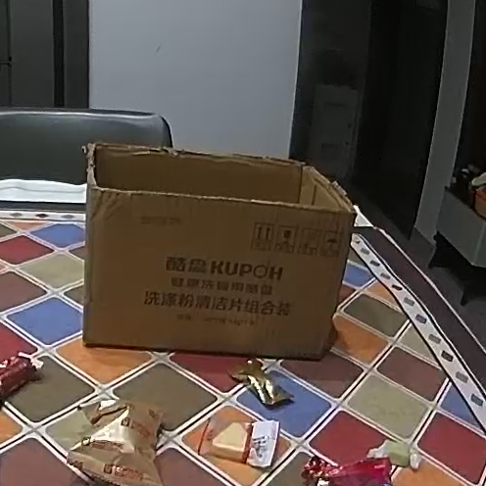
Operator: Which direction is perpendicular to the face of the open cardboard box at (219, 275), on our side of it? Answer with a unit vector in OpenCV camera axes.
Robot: (0.18, 0.42, -0.89)
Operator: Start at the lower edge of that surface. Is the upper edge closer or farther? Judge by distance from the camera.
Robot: closer
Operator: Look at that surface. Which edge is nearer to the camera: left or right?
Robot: the left edge
